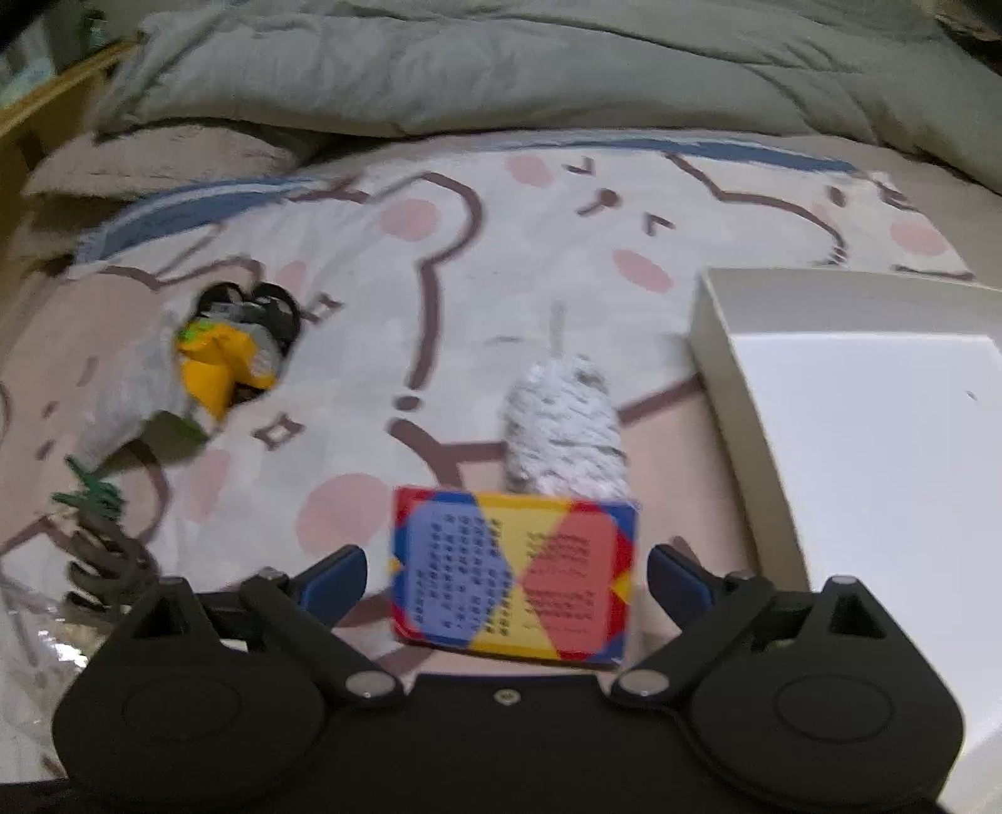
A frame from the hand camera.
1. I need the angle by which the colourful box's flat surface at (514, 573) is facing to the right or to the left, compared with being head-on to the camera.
Left by 11 degrees
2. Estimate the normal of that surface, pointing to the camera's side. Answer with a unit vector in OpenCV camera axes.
(-0.21, -0.13, -0.97)
